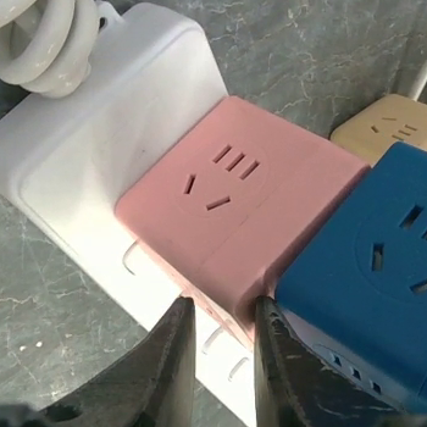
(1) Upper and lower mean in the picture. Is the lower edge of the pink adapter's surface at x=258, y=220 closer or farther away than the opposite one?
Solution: closer
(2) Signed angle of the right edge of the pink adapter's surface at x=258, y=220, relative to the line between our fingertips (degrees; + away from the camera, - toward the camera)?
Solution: -18
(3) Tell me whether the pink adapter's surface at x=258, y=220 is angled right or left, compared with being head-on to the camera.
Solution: left
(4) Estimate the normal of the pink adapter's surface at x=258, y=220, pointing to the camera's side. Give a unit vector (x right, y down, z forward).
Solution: (-0.33, -0.53, -0.78)
